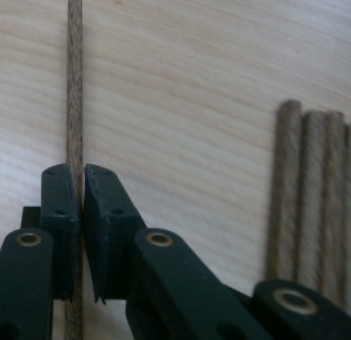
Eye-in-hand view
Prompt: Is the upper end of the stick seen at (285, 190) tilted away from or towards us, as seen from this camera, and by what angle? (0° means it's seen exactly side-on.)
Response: Away by 26 degrees

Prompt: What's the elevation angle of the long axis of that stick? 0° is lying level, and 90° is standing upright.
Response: 2 degrees

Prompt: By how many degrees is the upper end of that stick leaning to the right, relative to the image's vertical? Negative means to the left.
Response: 4

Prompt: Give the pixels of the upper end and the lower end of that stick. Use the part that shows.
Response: (291, 101) and (279, 280)

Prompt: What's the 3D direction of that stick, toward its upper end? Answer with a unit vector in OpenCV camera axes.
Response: [0.17, -0.89, 0.43]

